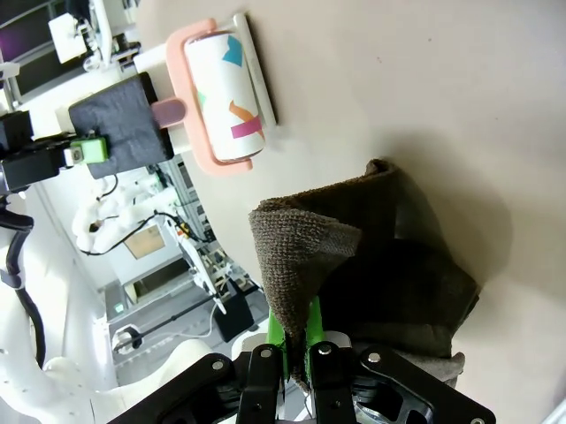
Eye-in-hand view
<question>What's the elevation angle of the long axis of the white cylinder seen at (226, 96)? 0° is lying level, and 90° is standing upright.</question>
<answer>4°</answer>
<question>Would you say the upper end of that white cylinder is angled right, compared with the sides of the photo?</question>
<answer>nope</answer>
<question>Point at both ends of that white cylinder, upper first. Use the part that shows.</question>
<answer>(211, 33) and (241, 158)</answer>
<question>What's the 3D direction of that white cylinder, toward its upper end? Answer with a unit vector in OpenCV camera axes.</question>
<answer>(-0.20, -0.90, -0.39)</answer>
